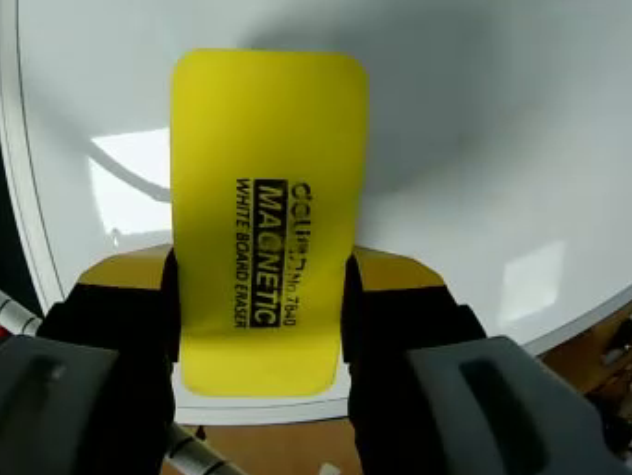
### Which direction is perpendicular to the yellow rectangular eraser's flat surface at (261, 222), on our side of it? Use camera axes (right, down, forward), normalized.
[0.16, 0.39, -0.90]

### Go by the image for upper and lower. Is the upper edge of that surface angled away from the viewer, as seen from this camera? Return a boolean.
False

